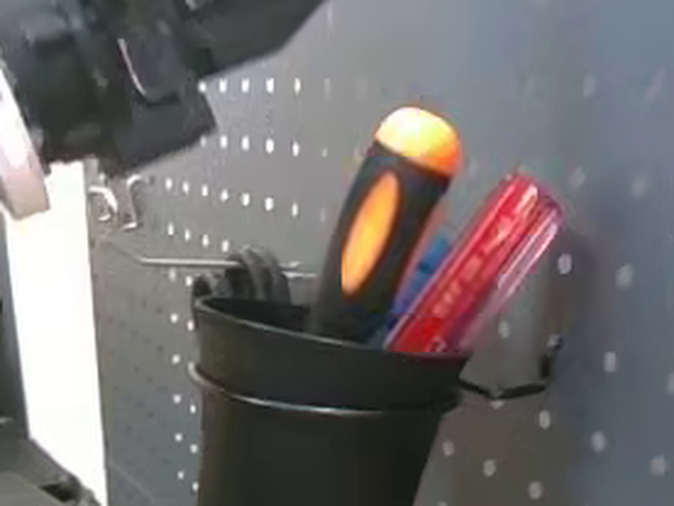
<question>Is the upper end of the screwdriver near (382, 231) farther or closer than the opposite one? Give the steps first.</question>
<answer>Ends: upper (430, 112); lower (338, 342)
Axis, lower to upper (right, down, forward): x=0.36, y=-0.90, z=-0.23
Result: Closer.</answer>
